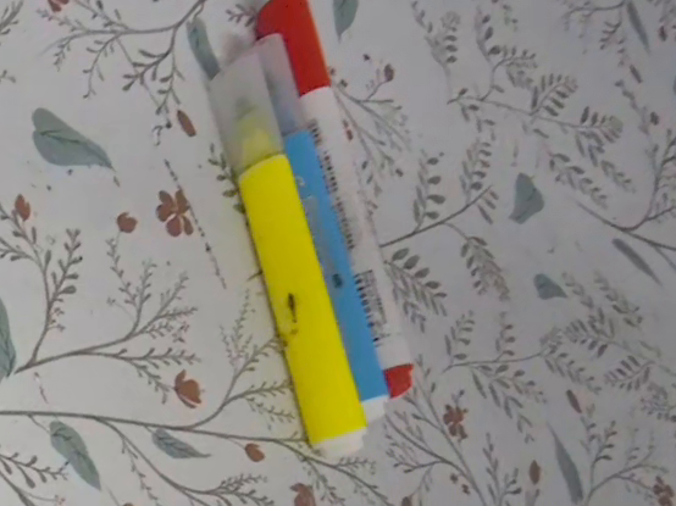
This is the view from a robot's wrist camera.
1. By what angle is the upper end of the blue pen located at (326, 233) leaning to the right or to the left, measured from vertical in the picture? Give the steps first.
Ends: upper (267, 36); lower (381, 419)
Result: 17 degrees to the left
